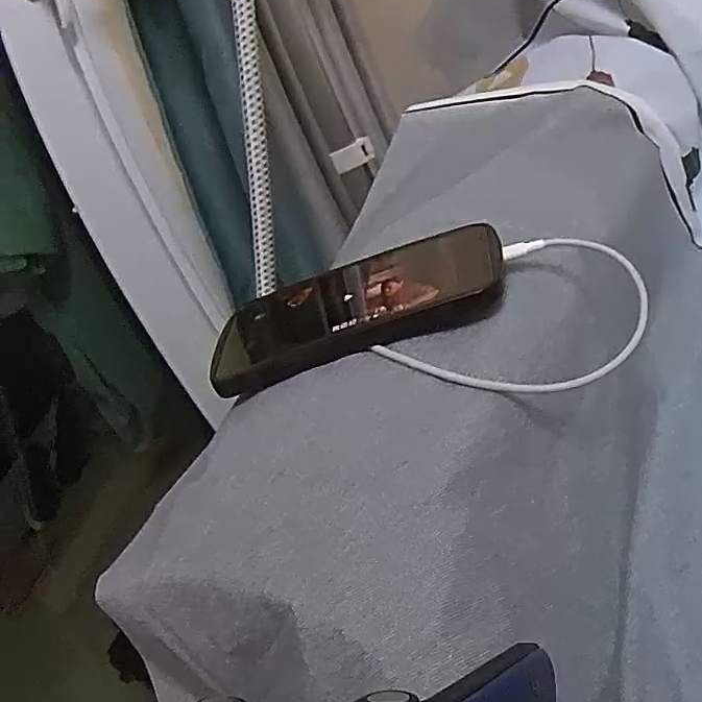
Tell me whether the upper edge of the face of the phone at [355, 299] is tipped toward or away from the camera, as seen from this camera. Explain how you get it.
Normal (right, down, forward): x=-0.39, y=-0.77, z=-0.51
Result: Away from the camera
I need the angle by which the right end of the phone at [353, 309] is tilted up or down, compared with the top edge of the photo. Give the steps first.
Ends: right [505, 260]; left [205, 366]
Result: Up by 19°
